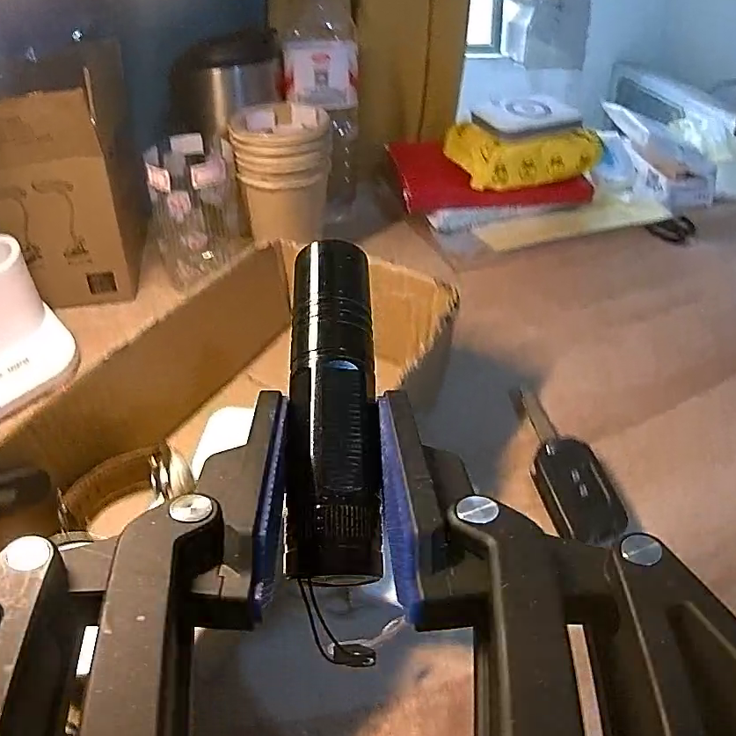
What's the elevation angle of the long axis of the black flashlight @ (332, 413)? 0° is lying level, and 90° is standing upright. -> 19°
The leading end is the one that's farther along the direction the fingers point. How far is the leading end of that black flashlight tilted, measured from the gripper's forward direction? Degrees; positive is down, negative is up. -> -38
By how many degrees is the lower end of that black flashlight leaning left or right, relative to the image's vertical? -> 0°
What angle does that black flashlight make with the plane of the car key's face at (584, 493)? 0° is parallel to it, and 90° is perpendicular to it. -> 19°
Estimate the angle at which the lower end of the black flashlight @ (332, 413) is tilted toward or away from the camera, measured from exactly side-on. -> 24° toward
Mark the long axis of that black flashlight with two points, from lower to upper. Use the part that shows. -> (331, 586) and (332, 239)
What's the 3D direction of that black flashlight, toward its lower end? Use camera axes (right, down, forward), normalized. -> [0.03, 0.90, -0.44]
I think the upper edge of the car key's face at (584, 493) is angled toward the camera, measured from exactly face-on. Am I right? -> No
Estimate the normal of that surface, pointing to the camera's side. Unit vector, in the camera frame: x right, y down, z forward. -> [0.00, -0.71, -0.70]
